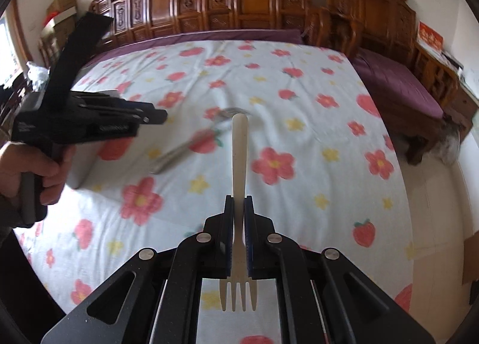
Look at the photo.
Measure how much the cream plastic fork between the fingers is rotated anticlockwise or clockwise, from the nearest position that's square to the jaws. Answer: clockwise by 1 deg
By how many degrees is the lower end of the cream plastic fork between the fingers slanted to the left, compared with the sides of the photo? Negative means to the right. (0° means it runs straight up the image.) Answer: 1
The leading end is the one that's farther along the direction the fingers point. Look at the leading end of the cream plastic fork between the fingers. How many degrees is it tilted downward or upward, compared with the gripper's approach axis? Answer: upward by 51 deg
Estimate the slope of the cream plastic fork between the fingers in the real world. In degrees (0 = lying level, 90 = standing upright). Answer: 12 deg
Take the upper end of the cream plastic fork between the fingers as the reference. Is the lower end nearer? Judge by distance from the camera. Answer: yes
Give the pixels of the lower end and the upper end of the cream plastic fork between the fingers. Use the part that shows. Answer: column 236, row 311 and column 240, row 114
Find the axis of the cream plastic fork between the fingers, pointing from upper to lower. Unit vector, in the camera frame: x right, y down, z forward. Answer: (-0.02, 0.94, -0.33)
